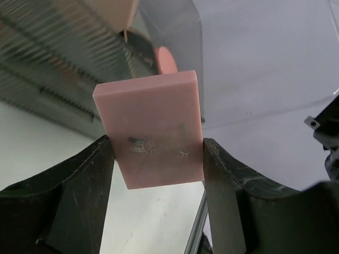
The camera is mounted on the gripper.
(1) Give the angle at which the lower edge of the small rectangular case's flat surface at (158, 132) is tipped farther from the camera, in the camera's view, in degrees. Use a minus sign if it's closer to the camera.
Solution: 36
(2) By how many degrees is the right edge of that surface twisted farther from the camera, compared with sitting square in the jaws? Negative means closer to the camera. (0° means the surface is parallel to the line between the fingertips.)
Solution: 1
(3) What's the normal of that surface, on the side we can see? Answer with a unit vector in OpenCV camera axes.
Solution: [0.01, 0.58, -0.82]
